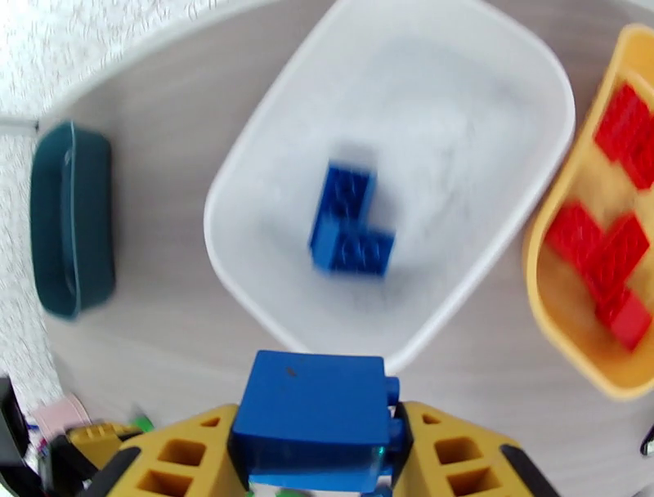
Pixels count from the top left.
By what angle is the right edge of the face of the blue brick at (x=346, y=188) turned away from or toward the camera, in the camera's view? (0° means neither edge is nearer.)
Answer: 8 degrees toward
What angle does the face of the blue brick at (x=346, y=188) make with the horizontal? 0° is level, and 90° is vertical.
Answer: 9 degrees
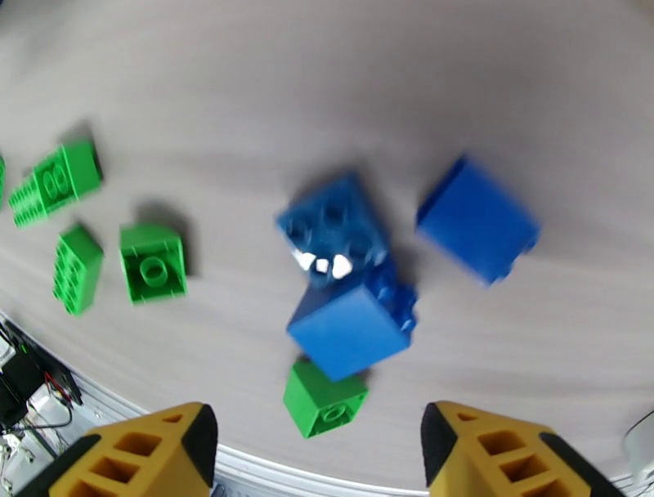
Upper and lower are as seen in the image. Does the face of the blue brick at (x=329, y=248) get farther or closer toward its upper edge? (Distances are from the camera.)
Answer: closer
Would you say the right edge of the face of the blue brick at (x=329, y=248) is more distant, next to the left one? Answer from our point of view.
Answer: nope
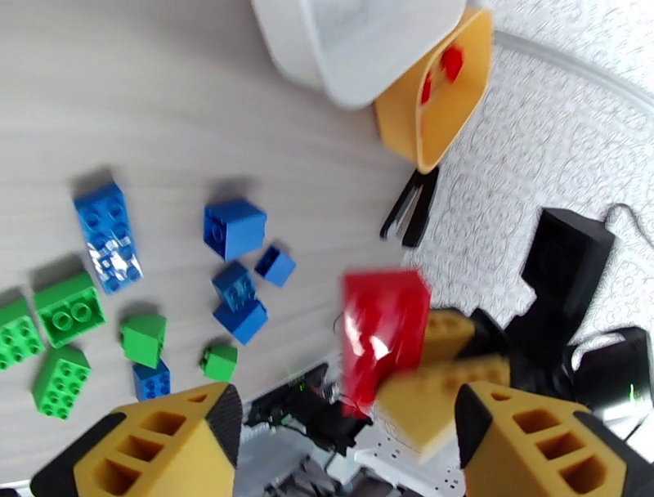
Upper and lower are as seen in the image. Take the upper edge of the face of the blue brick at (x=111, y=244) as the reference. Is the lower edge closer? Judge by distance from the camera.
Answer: nope
